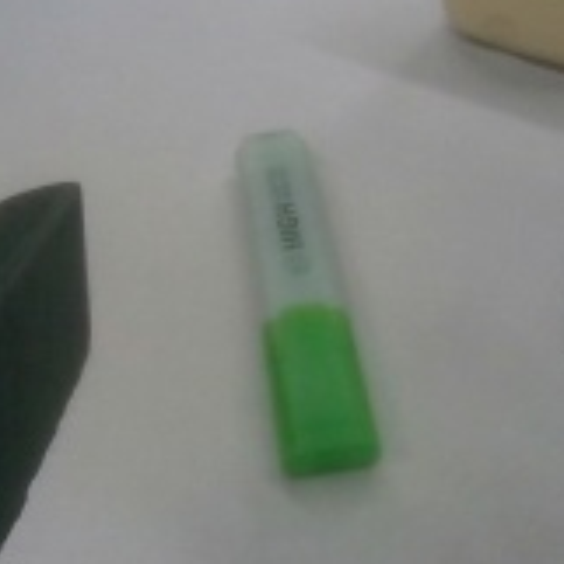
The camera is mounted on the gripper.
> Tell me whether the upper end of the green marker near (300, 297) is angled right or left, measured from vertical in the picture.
left
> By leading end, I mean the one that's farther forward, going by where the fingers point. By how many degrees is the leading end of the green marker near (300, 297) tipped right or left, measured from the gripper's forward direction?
left by 7°
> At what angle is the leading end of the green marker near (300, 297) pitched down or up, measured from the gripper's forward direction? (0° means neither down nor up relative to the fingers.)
up by 25°
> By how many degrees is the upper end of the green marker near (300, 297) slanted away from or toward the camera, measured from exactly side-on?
away by 41°
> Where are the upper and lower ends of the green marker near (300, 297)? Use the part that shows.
(267, 132) and (335, 472)
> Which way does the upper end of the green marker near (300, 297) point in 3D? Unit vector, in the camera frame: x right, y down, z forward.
[-0.14, -0.76, 0.64]
